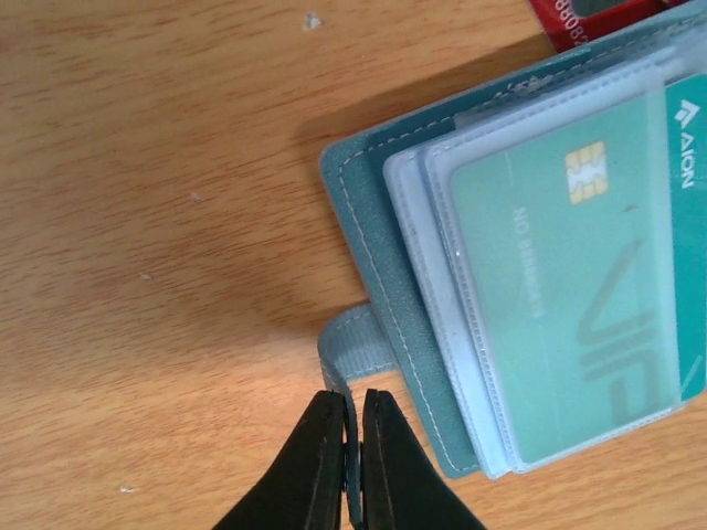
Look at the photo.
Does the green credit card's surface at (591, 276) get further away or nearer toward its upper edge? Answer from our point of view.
Nearer.
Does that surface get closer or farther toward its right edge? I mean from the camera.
Farther.
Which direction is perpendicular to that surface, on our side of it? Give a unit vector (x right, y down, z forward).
x=0.12, y=0.39, z=-0.91
